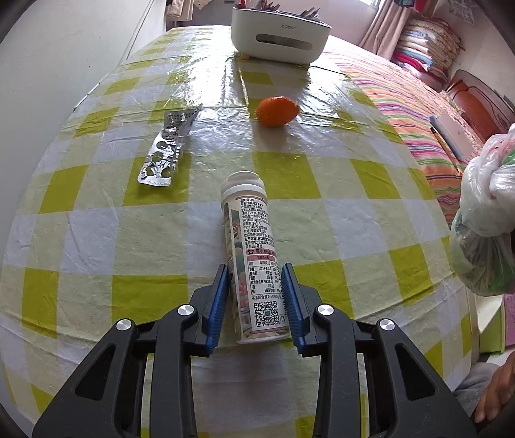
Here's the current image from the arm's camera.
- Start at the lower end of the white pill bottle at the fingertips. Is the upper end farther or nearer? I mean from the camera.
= farther
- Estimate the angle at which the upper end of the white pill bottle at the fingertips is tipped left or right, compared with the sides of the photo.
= 9 degrees left
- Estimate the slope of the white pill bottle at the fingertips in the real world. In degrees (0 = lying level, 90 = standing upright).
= 6 degrees
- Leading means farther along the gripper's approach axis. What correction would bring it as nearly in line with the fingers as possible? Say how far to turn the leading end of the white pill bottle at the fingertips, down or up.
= turn it 41 degrees down
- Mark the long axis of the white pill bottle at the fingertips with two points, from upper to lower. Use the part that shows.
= (238, 171) and (266, 341)
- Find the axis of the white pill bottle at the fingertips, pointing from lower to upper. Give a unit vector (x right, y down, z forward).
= x=-0.16, y=-0.82, z=0.55
